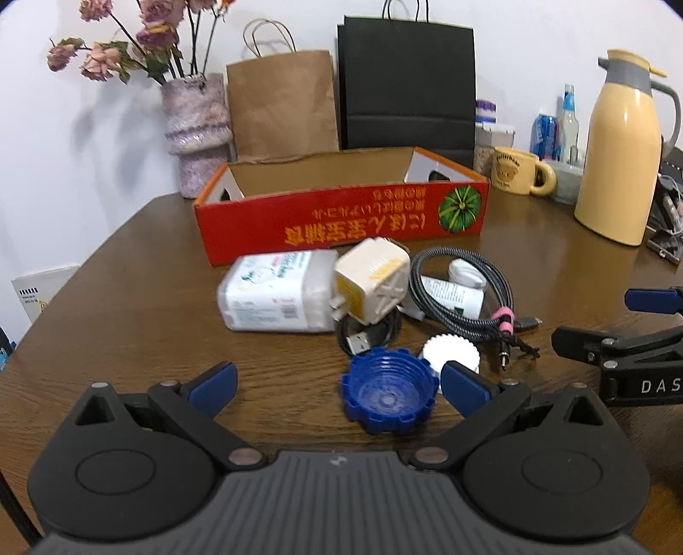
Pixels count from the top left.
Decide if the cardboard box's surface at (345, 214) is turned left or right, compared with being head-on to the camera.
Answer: right
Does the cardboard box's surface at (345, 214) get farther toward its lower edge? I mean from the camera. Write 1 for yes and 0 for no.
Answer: 1
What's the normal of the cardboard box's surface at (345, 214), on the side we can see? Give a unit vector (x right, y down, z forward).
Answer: x=0.20, y=0.56, z=-0.81
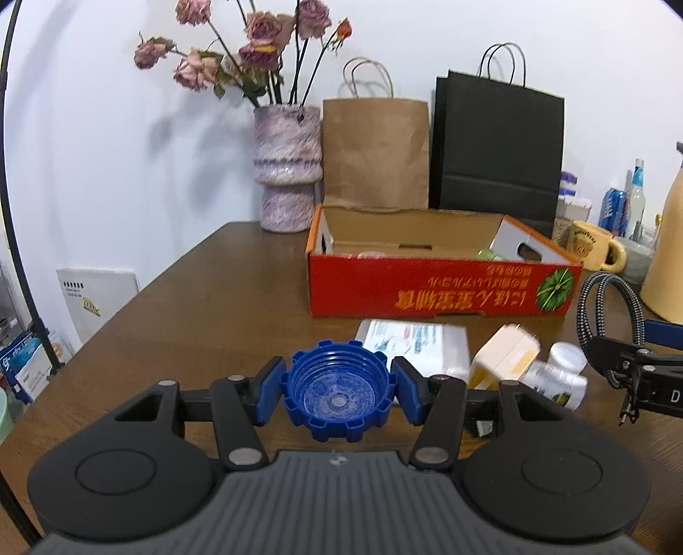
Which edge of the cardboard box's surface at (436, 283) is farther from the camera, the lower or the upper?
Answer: lower
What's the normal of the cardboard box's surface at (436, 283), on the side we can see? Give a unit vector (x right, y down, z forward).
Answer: x=0.02, y=0.47, z=-0.88
